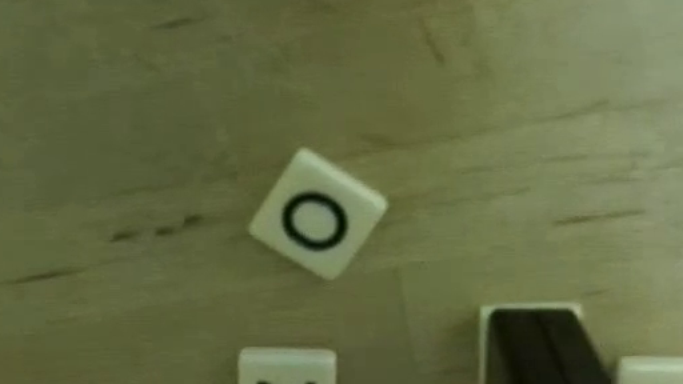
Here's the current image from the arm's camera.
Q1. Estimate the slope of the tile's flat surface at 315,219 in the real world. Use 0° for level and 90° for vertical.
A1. 2°

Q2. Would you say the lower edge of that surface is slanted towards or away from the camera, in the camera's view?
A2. away

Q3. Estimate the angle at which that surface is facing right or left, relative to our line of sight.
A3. 4° left

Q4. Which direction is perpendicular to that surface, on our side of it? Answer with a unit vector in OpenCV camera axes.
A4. [-0.04, 0.33, -0.94]

